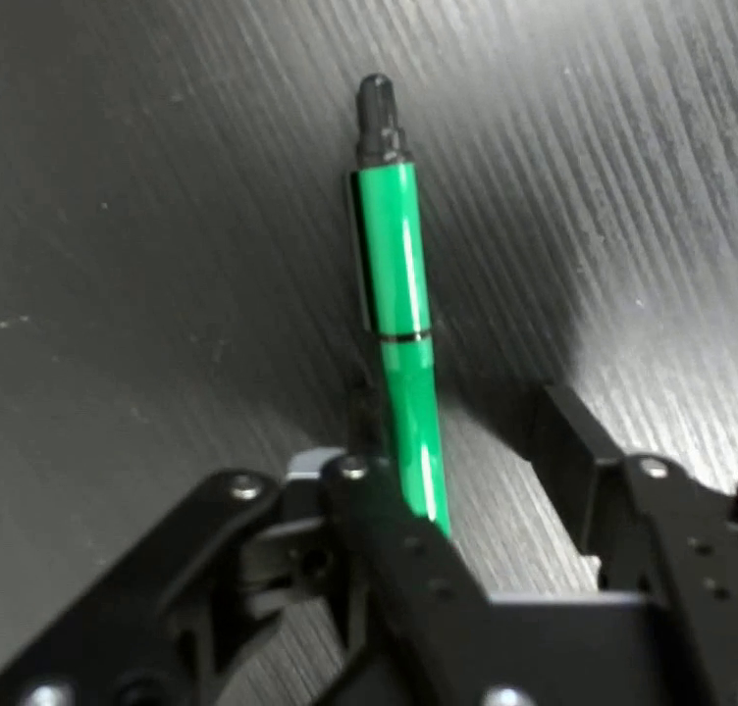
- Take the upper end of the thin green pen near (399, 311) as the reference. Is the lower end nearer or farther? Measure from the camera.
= farther
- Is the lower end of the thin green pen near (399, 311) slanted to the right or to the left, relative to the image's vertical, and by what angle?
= to the right by 7 deg
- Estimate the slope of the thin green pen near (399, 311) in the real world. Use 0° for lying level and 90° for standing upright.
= 3 deg
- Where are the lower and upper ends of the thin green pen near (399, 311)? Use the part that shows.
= (427, 540) and (370, 75)
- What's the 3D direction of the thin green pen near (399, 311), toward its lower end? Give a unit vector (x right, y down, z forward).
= [0.13, 0.97, 0.20]
